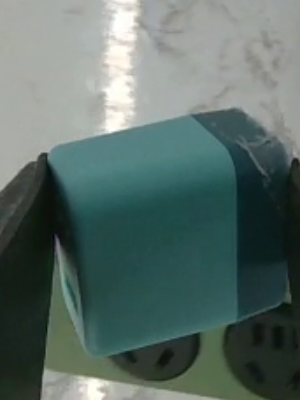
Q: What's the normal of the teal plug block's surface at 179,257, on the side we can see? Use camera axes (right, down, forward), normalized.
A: (0.20, 0.43, -0.88)
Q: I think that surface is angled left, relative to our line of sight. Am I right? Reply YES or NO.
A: NO
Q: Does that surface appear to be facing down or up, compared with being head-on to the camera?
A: down
